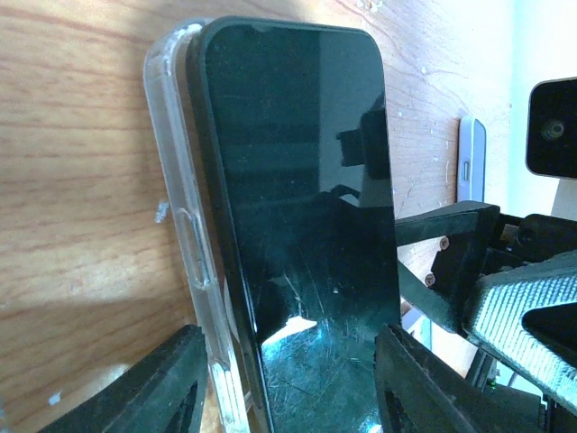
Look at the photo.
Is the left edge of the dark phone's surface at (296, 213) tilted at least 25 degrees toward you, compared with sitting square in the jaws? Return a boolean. True
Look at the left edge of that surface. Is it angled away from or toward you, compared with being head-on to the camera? Toward.
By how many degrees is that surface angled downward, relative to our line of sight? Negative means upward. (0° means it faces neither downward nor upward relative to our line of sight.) 5
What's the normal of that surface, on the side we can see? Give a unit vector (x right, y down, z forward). (0.66, 0.07, -0.75)
